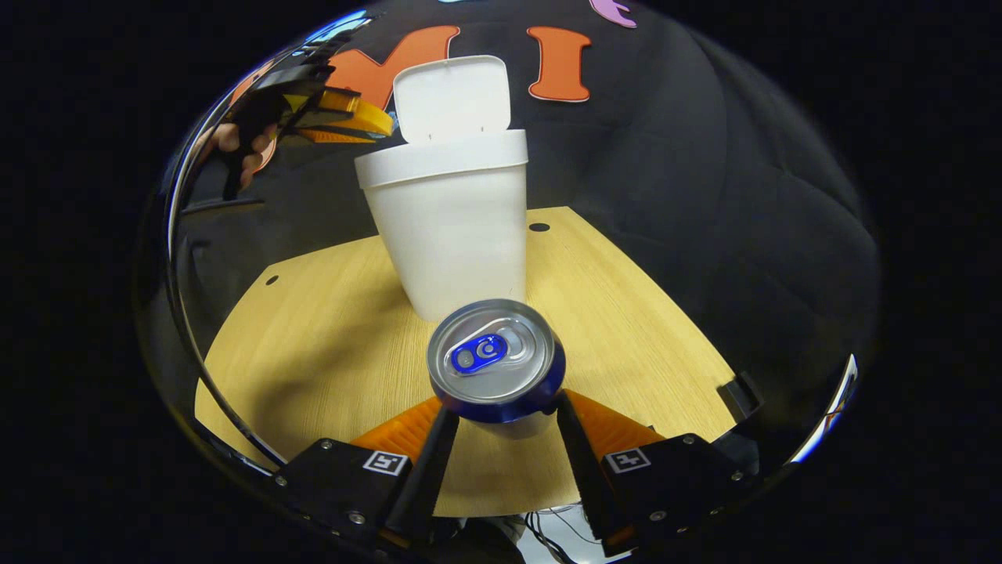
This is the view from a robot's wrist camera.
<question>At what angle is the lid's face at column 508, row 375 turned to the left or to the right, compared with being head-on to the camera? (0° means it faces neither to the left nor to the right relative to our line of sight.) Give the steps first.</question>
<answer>Normal (right, down, forward): x=-0.15, y=-0.48, z=-0.87
Result: 7° left</answer>
